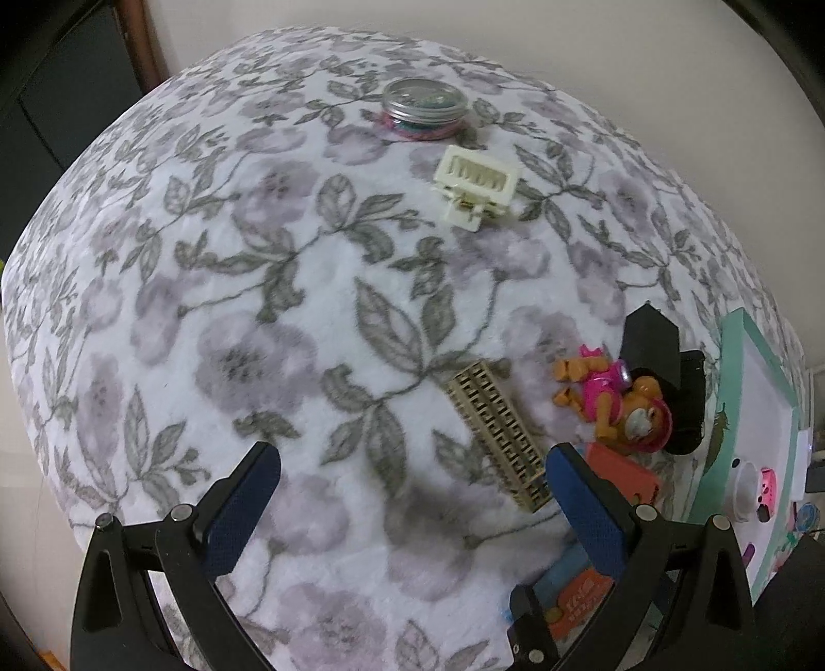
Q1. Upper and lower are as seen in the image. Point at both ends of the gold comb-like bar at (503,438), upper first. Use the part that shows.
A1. (463,369) and (542,507)

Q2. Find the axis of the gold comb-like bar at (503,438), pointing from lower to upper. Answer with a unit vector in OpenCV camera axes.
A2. (-0.49, -0.82, 0.30)

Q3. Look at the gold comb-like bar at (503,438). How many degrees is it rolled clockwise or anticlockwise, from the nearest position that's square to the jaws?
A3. Anticlockwise by 34 degrees

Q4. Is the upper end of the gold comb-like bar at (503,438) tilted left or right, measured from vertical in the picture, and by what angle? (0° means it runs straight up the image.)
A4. Left by 30 degrees

